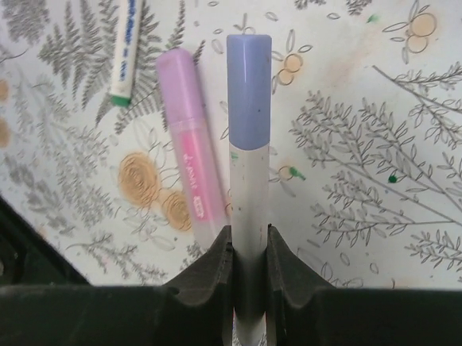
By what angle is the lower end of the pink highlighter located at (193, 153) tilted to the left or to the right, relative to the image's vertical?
13° to the right
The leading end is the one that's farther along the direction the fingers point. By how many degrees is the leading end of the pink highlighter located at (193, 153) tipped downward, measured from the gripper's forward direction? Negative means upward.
-49
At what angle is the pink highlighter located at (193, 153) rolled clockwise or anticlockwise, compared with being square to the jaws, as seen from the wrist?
16° anticlockwise
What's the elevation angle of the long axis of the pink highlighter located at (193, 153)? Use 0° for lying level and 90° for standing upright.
3°
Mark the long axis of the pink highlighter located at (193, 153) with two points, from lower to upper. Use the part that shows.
(215, 247) and (169, 49)
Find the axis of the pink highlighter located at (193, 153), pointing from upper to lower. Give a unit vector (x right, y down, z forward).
(0.21, 0.98, 0.06)
